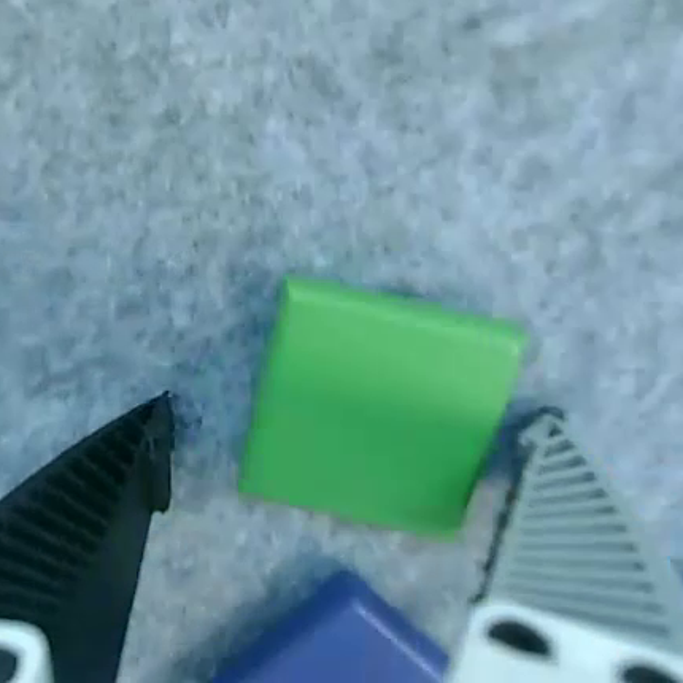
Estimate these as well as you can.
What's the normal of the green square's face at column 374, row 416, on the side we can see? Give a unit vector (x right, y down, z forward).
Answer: (0.09, 0.38, -0.92)
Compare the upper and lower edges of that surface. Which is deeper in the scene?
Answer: the lower edge
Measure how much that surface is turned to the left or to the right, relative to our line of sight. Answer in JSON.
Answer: {"direction": "right", "degrees": 8}
